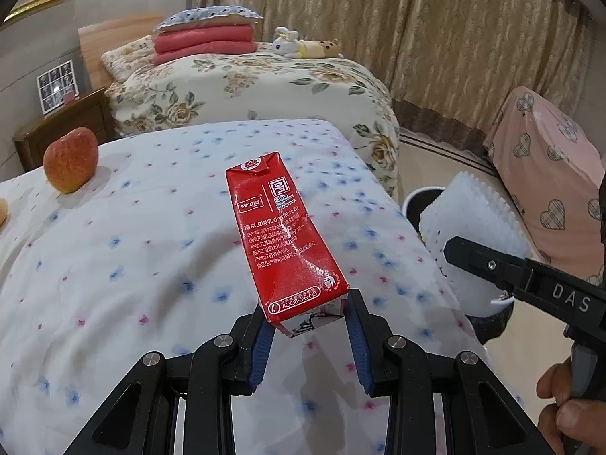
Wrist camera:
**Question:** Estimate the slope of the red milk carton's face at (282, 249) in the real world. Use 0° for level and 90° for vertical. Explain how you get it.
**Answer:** Normal (right, down, forward): [-0.09, -0.55, -0.83]
Up: [0.09, -0.70, -0.71]
Result: 15 deg.

